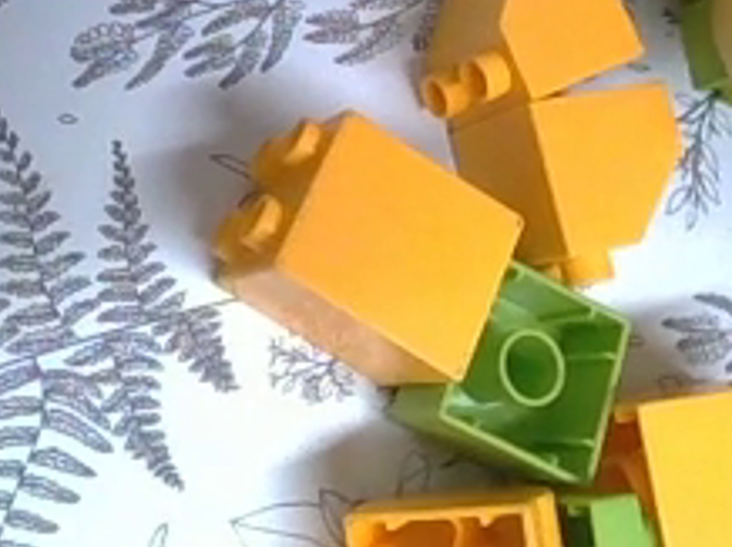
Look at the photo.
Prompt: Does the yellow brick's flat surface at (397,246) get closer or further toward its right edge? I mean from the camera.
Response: Further

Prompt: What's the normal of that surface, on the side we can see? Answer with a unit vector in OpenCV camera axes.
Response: (0.40, -0.09, -0.91)

